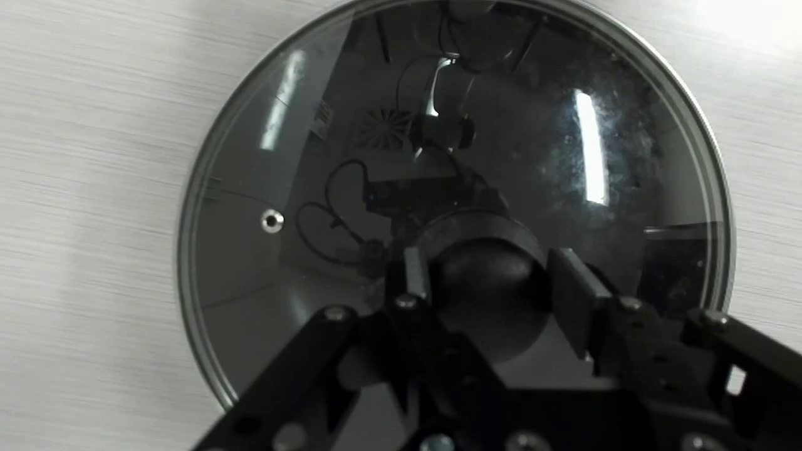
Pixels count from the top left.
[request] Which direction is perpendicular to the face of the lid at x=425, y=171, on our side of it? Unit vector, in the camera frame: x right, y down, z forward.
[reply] [0.01, 0.14, -0.99]
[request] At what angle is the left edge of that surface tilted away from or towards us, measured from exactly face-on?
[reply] towards us by 3°
